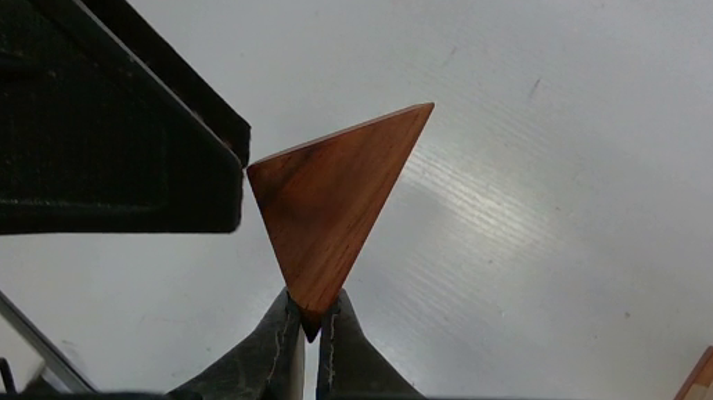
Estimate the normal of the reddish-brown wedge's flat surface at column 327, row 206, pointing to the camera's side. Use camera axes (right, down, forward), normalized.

(-0.23, 0.12, -0.97)

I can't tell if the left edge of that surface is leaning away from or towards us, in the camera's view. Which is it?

away

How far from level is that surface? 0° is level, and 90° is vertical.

19 deg

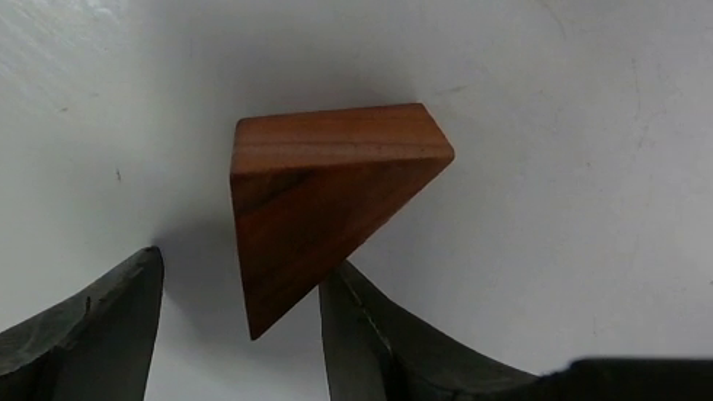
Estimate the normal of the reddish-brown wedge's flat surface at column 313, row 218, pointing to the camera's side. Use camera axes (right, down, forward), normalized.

(0.12, 0.57, -0.81)

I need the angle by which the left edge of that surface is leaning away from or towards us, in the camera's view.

towards by 4 deg

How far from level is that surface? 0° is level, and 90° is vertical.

6 deg

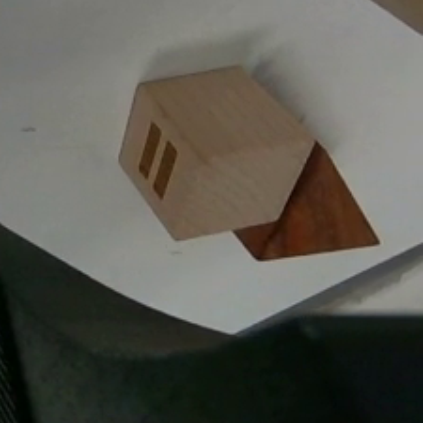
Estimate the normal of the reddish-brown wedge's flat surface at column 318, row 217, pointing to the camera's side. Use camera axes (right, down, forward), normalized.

(0.50, 0.69, -0.51)

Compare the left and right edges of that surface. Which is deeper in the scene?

right

